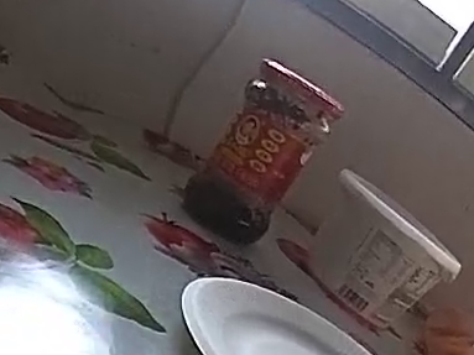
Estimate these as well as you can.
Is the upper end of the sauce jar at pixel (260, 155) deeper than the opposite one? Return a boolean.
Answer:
False
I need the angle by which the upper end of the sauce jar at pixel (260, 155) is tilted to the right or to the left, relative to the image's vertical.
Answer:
32 deg to the right
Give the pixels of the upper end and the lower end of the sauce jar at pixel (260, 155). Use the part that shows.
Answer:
(306, 79) and (213, 231)
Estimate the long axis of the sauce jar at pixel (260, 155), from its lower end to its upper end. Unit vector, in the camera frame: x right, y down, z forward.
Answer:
[0.51, -0.84, -0.19]
